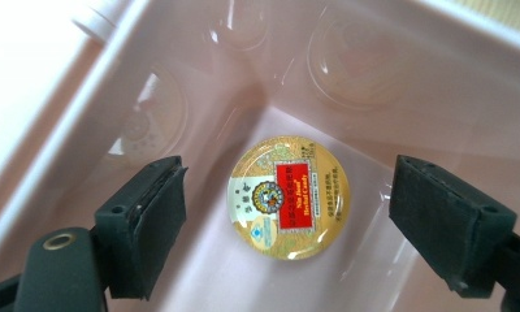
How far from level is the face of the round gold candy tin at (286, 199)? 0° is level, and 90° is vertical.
2°.

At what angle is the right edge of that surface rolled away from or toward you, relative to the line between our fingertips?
1° away.

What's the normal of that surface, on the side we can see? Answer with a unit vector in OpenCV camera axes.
(0.02, -0.13, -0.99)

